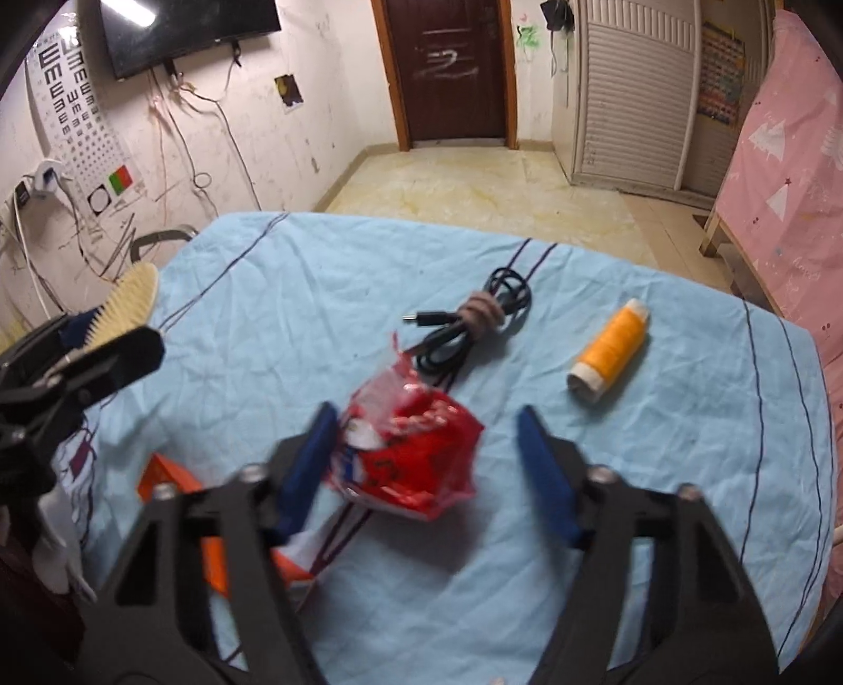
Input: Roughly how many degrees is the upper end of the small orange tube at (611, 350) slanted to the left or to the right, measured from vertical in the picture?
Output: 36 deg right.
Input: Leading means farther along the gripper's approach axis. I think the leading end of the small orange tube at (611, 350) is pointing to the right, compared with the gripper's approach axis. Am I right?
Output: Yes.
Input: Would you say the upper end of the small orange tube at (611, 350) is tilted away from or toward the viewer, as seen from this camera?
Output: Away.
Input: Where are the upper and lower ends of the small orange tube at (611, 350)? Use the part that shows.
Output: (643, 303) and (577, 395)
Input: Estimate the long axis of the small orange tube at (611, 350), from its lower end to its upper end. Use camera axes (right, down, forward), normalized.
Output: [0.75, -0.61, 0.25]
